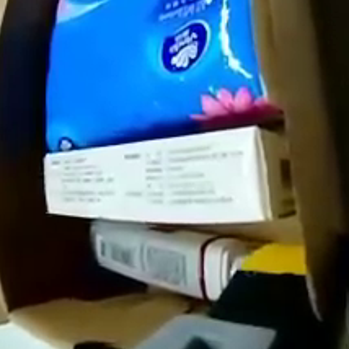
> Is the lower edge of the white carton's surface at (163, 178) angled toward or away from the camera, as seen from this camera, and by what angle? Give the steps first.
Normal (right, down, forward): [-0.61, -0.01, -0.79]
Result: 0 deg
